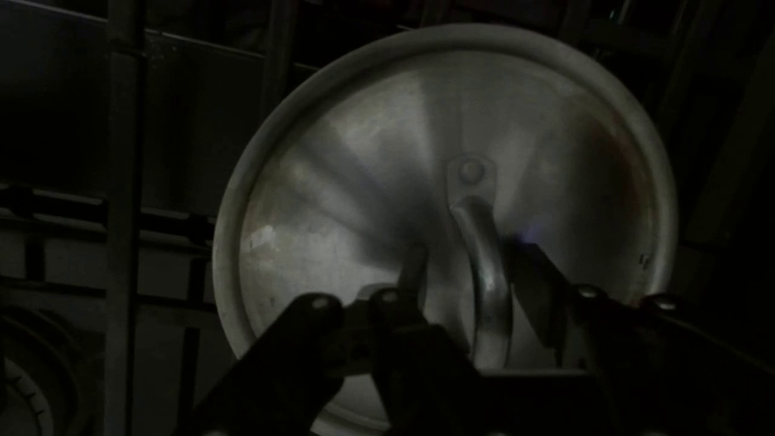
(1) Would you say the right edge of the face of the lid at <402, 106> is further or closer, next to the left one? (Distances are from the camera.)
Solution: Further
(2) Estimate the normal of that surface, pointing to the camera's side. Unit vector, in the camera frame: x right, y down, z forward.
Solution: x=0.13, y=0.29, z=-0.95
